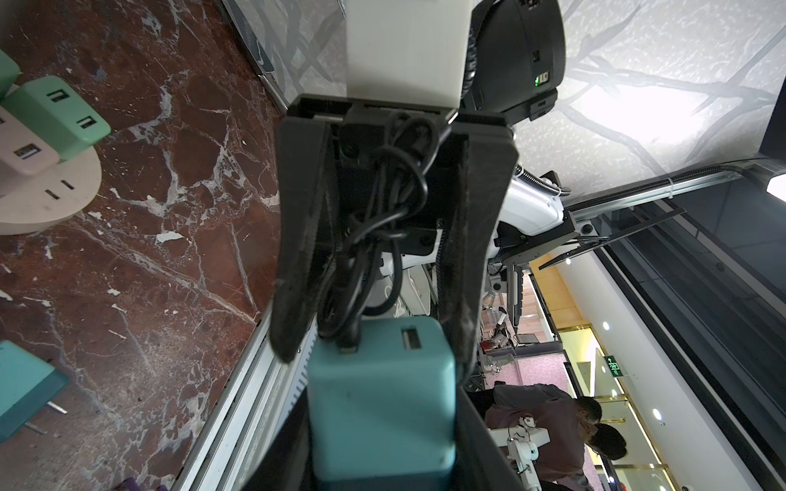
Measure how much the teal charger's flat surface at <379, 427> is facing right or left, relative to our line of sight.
right by 2°
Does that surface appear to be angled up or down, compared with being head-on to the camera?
down
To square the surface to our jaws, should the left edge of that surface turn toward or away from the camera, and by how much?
turn it away from the camera by 3°
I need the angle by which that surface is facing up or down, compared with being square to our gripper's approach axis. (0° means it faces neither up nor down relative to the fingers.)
up by 20°
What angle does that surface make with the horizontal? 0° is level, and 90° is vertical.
70°
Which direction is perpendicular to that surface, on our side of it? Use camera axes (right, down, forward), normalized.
x=0.07, y=0.11, z=-0.99
